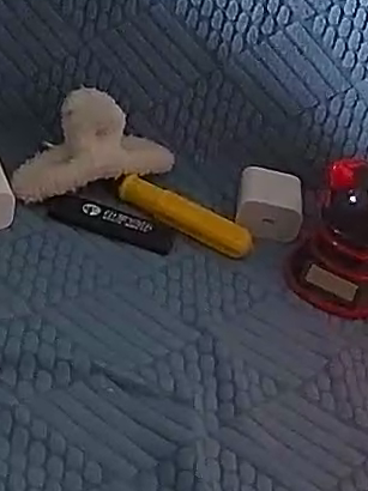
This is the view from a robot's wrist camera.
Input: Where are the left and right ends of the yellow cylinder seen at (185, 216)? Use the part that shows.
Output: (119, 181) and (251, 251)
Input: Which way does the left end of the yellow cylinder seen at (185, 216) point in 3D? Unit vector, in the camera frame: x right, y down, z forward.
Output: (-0.86, -0.46, 0.23)
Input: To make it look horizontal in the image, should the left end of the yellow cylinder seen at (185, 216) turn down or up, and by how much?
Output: turn it down by 28°
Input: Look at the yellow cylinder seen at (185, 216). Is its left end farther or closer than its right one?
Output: farther
